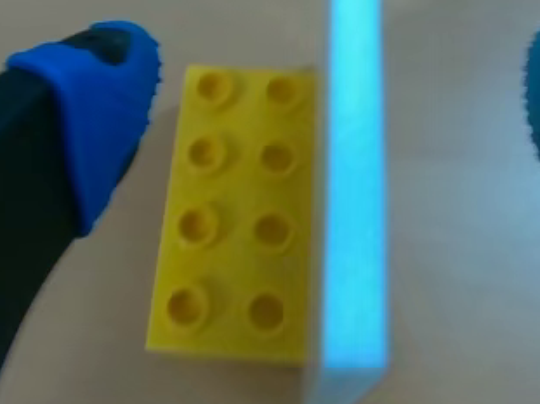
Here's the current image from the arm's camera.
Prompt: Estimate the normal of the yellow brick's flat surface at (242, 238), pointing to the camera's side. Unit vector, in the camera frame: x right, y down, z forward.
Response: (-0.09, -0.21, -0.97)

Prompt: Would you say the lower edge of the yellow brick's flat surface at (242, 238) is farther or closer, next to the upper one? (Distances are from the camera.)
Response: closer

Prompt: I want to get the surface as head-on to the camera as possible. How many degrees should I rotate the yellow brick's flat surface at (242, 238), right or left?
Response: turn it 7 degrees right

